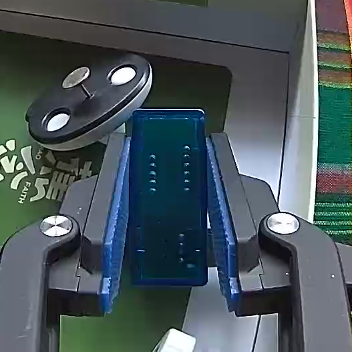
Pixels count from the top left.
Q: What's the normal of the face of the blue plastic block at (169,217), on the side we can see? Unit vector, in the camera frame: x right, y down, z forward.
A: (-0.04, -0.14, -0.99)
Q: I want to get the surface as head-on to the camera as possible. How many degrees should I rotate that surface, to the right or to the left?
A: turn it 3 deg right
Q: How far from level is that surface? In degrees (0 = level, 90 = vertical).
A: 13 deg
